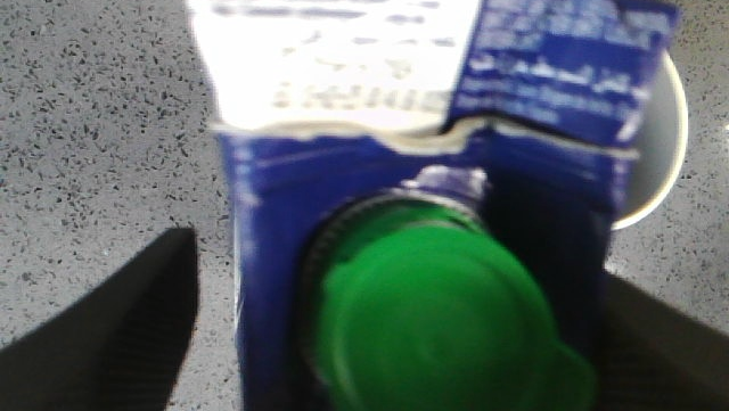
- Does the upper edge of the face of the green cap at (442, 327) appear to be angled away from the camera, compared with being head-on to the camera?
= Nope
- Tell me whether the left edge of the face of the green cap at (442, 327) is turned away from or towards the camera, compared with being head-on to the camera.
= Towards
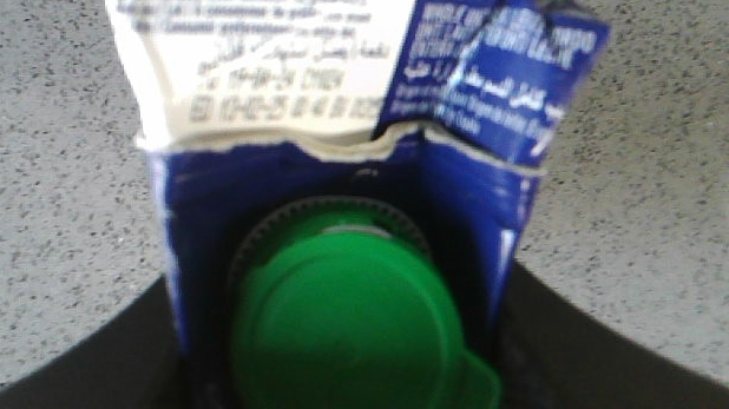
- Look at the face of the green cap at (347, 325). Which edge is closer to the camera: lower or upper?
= Upper
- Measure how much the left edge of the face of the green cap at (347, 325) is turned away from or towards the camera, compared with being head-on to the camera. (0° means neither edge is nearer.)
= 2° towards
